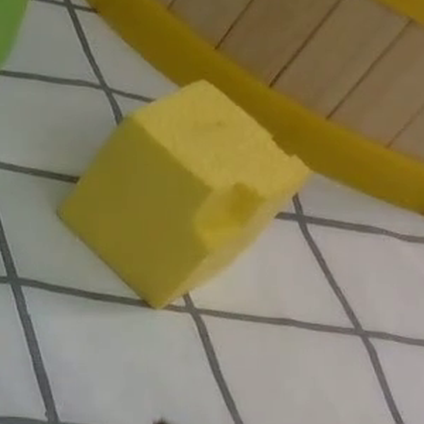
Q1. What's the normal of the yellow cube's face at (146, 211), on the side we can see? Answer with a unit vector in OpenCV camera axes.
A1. x=-0.47, y=0.27, z=-0.84

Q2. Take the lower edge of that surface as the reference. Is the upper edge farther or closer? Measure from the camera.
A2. closer

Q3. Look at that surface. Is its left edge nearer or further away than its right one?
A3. further away

